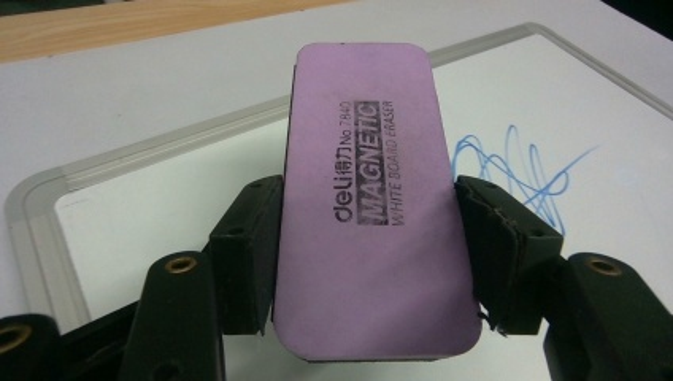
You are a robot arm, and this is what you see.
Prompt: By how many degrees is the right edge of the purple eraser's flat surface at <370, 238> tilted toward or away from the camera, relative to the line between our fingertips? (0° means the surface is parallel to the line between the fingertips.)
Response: Away from the camera by 2 degrees

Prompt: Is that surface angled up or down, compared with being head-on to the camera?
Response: Up

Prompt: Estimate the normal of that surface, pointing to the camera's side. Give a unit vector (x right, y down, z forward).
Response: x=0.03, y=-0.43, z=-0.90

